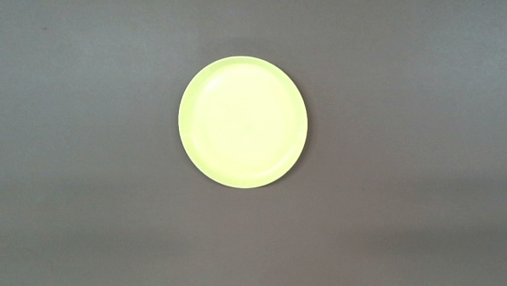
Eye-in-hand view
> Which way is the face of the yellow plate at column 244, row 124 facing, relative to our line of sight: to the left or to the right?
left
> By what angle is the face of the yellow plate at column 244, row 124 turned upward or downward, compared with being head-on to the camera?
3° down
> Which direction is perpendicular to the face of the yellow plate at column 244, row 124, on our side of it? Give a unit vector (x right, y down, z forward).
x=-0.15, y=0.11, z=-0.98
